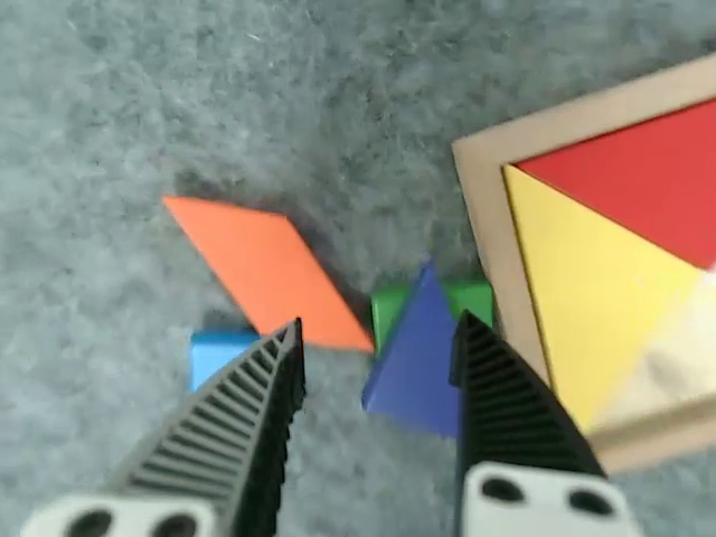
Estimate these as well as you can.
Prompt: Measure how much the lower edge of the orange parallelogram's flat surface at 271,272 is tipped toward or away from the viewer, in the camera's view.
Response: 16° away from the viewer

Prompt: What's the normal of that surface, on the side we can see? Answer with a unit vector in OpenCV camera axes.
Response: (0.10, 0.27, -0.96)

